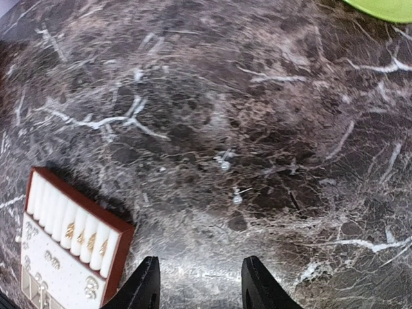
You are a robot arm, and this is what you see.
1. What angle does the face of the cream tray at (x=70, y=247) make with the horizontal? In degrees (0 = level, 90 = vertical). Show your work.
Normal (right, down, forward): [-0.23, -0.09, -0.97]
Up: [-0.23, -0.08, -0.97]
Result: 1°
